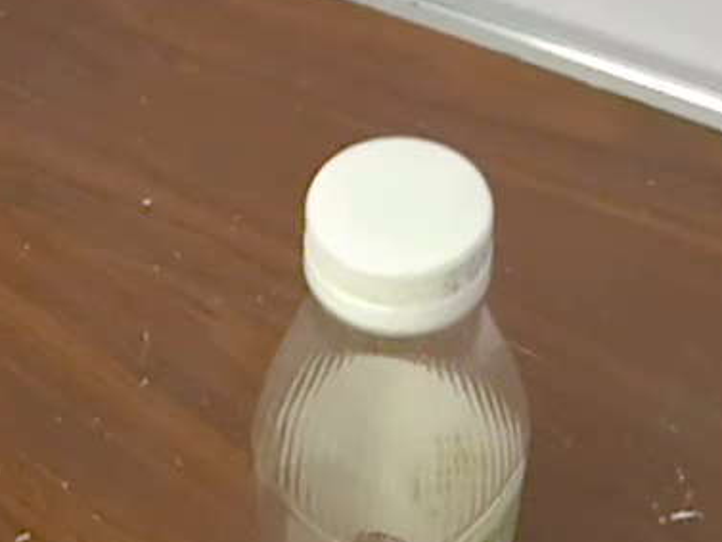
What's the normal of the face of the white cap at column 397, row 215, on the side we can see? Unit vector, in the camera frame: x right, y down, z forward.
[-0.05, -0.66, -0.75]
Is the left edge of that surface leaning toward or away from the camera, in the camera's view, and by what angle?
away by 3°
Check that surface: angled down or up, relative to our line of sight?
up
